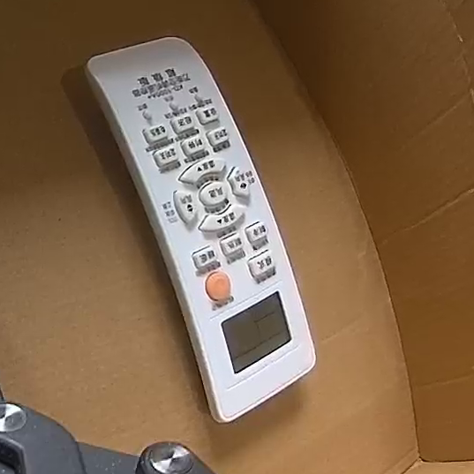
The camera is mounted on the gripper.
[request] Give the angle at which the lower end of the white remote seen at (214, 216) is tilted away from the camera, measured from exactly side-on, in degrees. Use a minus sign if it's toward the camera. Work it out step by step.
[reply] Ends: lower (272, 404); upper (129, 37)
Axis, upper to lower (right, down, forward): [0.39, 0.92, 0.06]
Result: 0
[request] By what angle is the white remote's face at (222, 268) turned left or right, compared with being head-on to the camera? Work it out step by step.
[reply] Normal (right, down, forward): [0.53, -0.18, -0.83]
Result: Right by 31 degrees.
